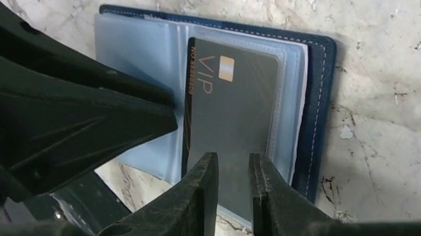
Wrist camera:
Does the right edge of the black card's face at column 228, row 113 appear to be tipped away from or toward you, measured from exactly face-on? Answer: toward
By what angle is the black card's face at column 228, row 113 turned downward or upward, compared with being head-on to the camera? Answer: down by 15 degrees
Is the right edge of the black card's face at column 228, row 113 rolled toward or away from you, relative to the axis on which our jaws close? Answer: toward
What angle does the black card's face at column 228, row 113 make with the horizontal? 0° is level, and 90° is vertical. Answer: 0 degrees
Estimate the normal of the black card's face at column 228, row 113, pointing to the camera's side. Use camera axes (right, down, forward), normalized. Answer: (-0.67, 0.21, -0.71)
